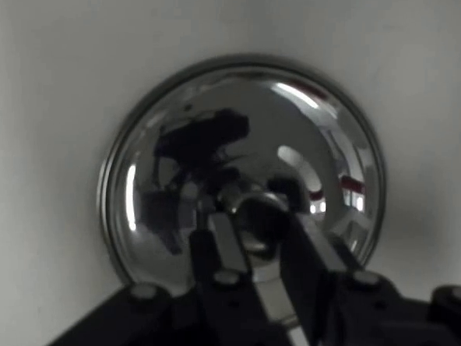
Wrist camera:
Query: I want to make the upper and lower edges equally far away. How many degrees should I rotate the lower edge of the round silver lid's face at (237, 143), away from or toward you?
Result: Turn it toward me by 5°
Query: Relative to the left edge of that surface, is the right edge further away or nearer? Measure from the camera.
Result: Further away
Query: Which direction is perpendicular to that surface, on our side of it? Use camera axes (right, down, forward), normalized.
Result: x=0.17, y=0.13, z=-0.98
